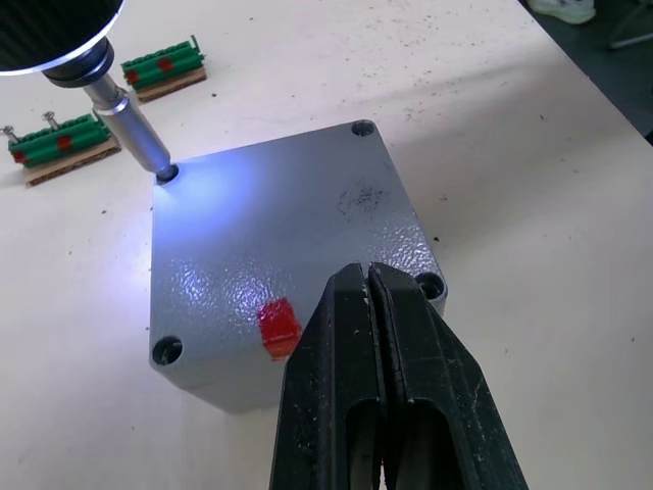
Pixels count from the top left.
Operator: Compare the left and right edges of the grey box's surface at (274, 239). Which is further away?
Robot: Left.
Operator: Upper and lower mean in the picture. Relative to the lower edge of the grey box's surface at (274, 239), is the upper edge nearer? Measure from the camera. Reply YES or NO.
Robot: NO
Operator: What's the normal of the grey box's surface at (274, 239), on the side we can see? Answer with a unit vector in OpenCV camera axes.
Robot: (-0.09, -0.54, -0.84)
